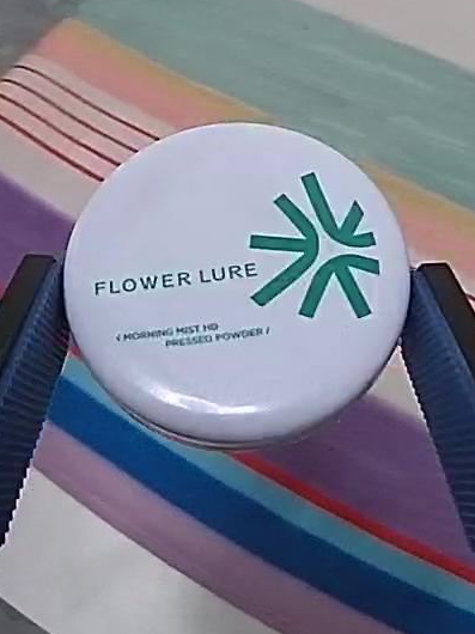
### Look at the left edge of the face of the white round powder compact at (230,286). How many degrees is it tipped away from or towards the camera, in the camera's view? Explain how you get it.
Normal (right, down, forward): (-0.04, -0.30, -0.95)
Result: Away by 3 degrees

